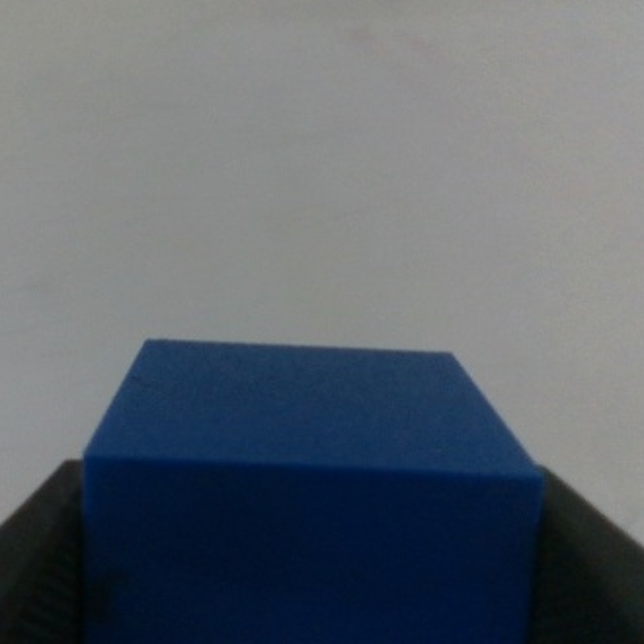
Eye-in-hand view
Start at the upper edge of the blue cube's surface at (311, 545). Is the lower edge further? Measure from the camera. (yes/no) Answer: yes
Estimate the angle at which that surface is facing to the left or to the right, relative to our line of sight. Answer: 6° right
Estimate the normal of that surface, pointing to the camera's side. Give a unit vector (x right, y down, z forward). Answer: x=0.11, y=0.12, z=-0.99
